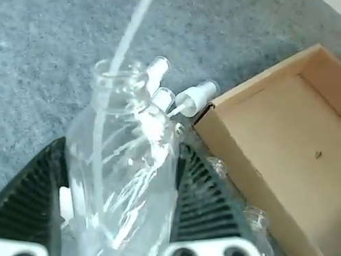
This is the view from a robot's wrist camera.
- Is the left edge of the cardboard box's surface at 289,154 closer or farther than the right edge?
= Closer.
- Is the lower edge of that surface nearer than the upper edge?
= Yes.
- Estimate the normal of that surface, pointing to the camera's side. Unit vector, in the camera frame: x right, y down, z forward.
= (0.30, -0.40, -0.87)
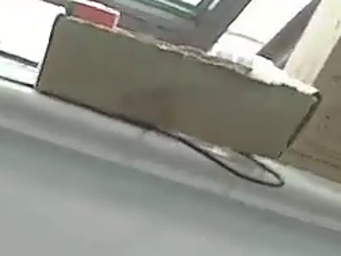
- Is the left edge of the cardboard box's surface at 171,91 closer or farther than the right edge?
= Closer.
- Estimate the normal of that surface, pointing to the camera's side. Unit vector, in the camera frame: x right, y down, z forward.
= (0.21, 0.30, -0.93)
